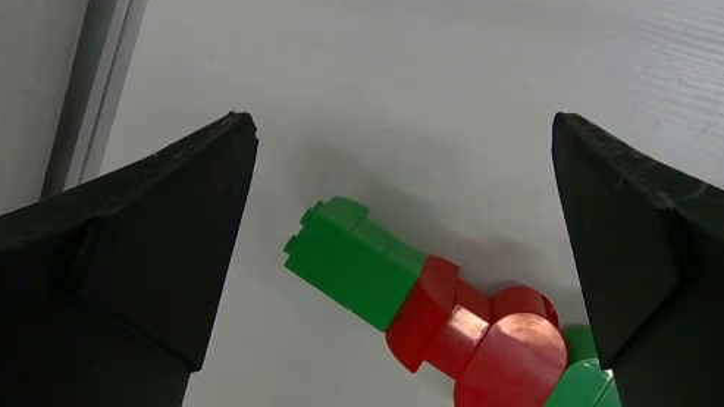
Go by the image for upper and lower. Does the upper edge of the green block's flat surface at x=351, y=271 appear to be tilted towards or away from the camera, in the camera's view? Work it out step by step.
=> Normal (right, down, forward): x=-0.27, y=0.12, z=-0.96
Result: Towards.
